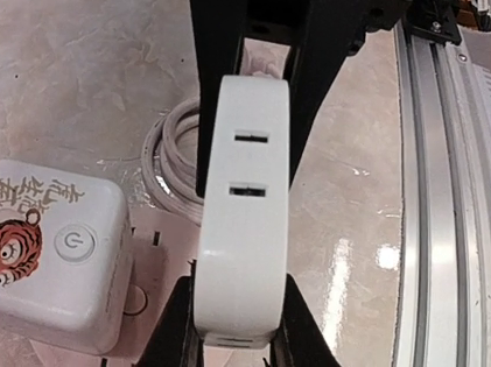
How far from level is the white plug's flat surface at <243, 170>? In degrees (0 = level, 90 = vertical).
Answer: 8°
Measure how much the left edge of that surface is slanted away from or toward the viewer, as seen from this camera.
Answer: 4° toward
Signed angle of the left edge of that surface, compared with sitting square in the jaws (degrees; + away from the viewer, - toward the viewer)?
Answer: -3
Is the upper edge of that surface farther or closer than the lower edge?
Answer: Farther
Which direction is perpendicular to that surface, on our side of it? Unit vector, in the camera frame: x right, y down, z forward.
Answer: x=0.06, y=-0.46, z=-0.89
